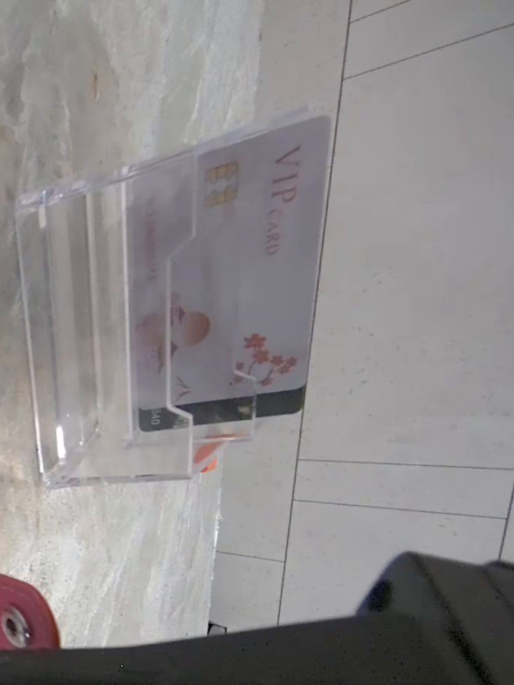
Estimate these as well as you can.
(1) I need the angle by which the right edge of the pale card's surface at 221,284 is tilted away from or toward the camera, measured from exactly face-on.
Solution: 20 degrees away
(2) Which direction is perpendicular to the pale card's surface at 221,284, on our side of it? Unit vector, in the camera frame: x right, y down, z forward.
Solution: [0.38, 0.17, -0.91]
